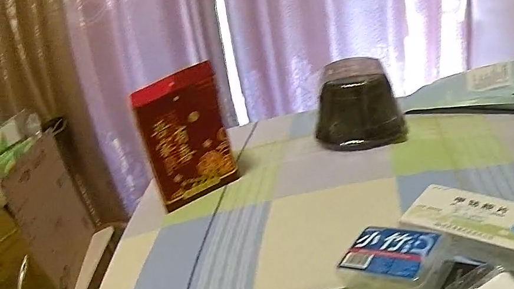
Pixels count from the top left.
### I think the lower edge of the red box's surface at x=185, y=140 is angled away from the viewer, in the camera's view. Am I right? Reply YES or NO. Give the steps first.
Normal (right, down, forward): [0.31, 0.26, -0.91]
Result: YES

